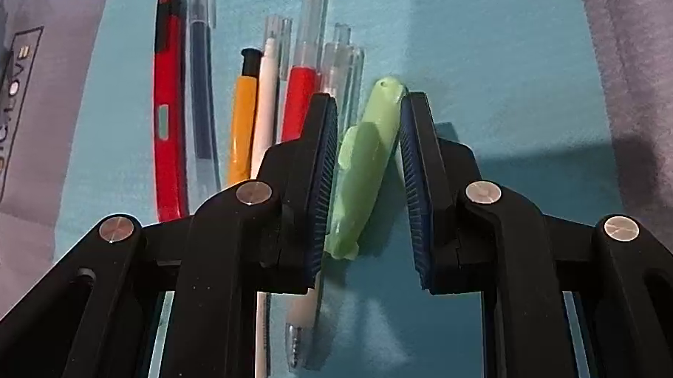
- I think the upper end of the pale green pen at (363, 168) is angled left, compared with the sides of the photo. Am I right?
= Nope.
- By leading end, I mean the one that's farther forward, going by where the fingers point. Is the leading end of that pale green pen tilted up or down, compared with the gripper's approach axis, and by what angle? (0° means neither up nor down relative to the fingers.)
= 46° up.
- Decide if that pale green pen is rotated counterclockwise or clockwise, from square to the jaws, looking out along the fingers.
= Clockwise.
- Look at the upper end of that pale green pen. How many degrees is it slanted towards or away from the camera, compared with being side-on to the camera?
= 7° away.
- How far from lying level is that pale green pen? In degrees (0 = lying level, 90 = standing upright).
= 2°.
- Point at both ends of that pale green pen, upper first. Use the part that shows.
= (390, 77) and (336, 258)
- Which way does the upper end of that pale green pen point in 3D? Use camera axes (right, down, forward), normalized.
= (0.29, -0.96, 0.05)
